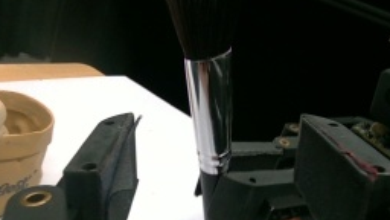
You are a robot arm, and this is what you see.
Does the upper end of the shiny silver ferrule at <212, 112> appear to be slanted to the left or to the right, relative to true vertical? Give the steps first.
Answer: Ends: upper <208, 51>; lower <215, 173>
Axis, lower to upper (right, down, forward): (-0.08, -0.84, -0.54)
Up: (0.38, -0.87, -0.33)
Result: left
